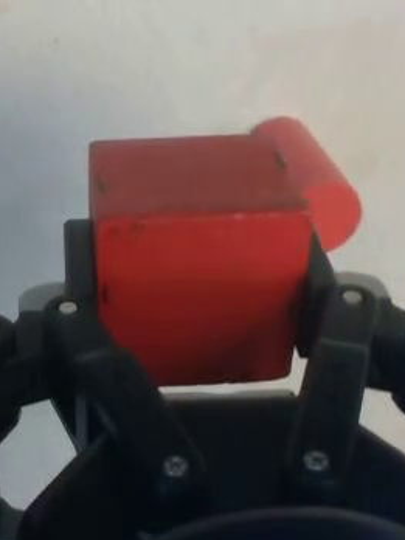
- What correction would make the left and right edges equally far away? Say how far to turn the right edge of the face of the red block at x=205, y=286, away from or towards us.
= Turn it towards us by 7°
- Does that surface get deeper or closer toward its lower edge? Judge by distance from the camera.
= Deeper
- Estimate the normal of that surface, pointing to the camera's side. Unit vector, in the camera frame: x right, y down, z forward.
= (0.10, 0.50, -0.86)
